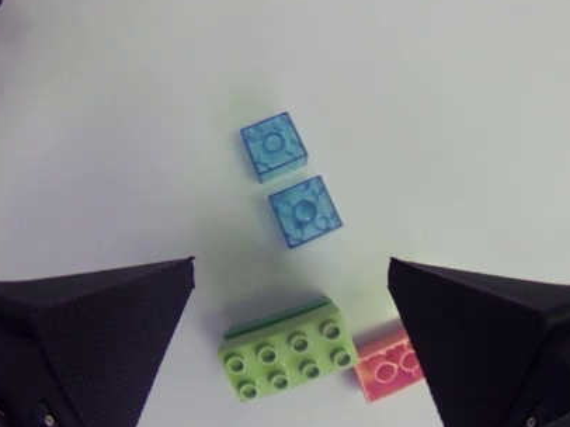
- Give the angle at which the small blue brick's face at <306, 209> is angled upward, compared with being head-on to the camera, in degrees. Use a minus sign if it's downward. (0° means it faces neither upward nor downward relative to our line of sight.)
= 10
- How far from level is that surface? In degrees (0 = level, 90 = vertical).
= 1 degree
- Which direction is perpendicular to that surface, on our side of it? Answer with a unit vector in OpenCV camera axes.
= [-0.02, -0.16, -0.99]
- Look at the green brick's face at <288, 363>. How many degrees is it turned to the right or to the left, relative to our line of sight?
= 1 degree to the right
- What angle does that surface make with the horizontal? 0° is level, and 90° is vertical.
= 3 degrees
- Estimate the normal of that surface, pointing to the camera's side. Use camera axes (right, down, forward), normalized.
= [0.01, -0.09, -1.00]
